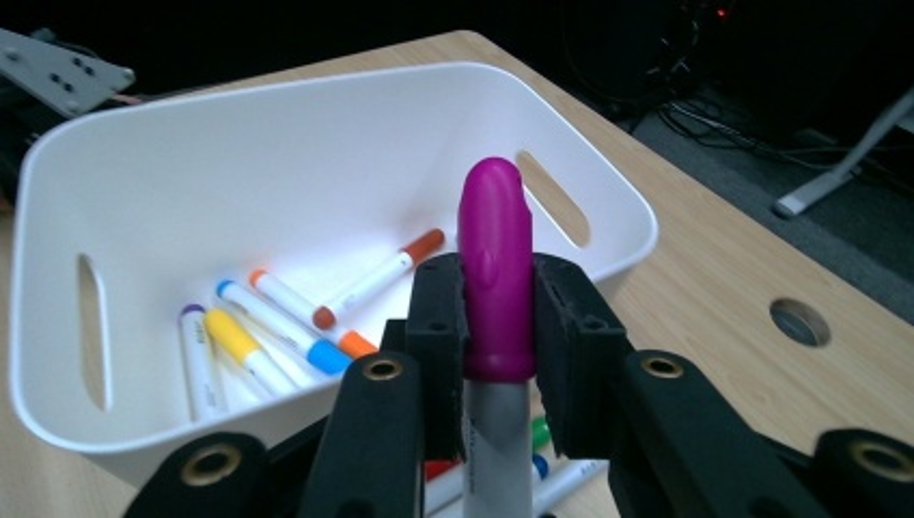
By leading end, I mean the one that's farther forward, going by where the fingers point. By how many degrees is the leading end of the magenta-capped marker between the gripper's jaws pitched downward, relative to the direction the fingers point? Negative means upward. -59
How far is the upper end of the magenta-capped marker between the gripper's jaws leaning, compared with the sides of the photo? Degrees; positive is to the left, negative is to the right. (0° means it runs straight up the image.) 2
